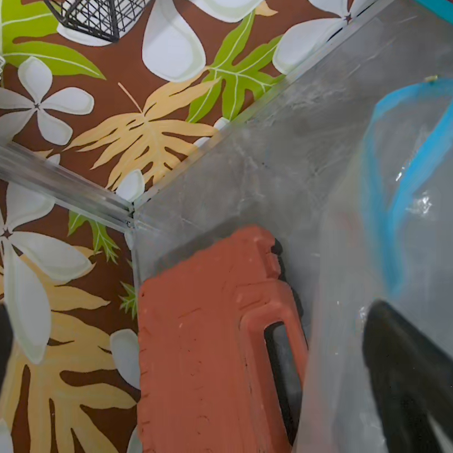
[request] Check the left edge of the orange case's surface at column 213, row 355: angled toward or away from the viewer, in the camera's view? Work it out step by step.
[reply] Normal (right, down, forward): (-0.57, -0.28, -0.77)
Result: away
